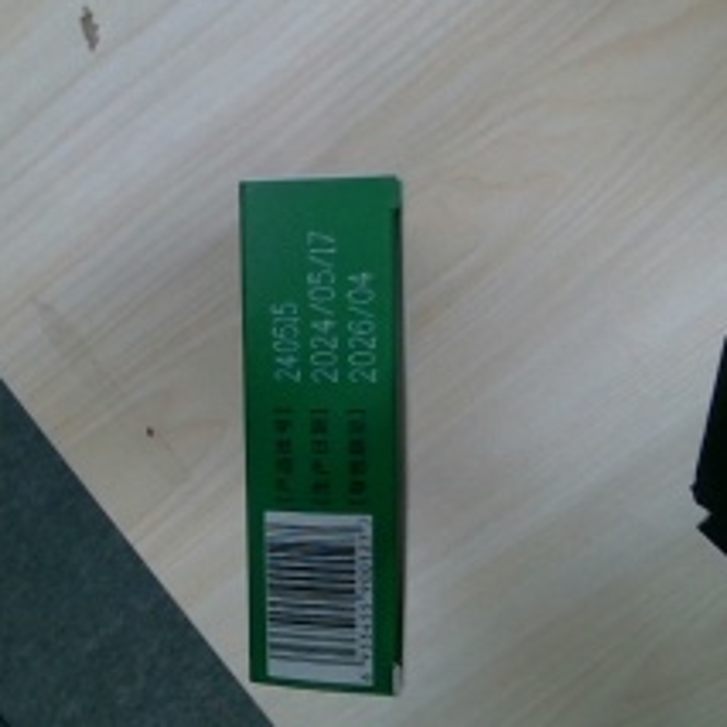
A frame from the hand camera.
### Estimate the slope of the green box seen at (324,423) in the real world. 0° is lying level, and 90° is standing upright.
0 degrees

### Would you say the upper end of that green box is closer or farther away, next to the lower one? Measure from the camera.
closer

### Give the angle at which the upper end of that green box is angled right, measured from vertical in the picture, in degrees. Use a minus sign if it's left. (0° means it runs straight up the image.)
-2

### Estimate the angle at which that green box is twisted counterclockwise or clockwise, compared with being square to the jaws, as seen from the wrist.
2 degrees counterclockwise

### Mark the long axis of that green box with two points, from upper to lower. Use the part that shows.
(316,179) and (333,691)

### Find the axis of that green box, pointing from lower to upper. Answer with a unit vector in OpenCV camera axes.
[-0.03, -0.99, -0.14]

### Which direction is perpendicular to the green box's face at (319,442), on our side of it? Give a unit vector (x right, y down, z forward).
[-0.03, 0.15, -0.99]

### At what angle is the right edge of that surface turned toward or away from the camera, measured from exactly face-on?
5 degrees toward

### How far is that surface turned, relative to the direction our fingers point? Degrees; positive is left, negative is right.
9

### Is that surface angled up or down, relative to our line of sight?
down

